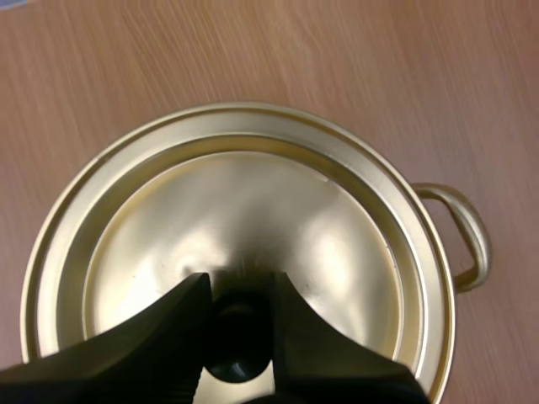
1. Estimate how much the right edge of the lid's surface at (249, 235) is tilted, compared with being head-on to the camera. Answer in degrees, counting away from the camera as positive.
-5
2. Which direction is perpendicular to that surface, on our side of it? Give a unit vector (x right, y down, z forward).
x=-0.03, y=-0.01, z=-1.00
